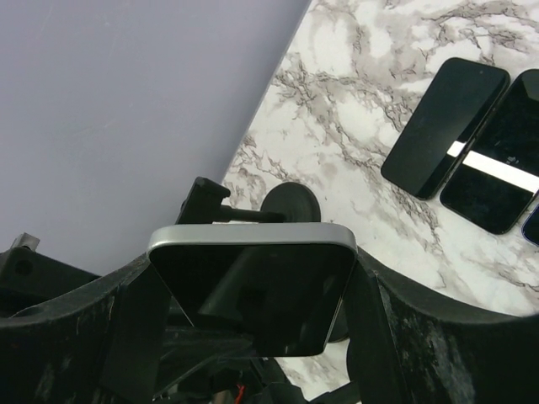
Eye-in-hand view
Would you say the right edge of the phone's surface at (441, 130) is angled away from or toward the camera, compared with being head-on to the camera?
toward the camera
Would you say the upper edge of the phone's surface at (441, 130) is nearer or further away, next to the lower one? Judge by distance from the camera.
further away
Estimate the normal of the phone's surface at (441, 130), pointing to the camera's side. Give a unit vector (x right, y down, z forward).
x=-0.72, y=-0.10, z=-0.69
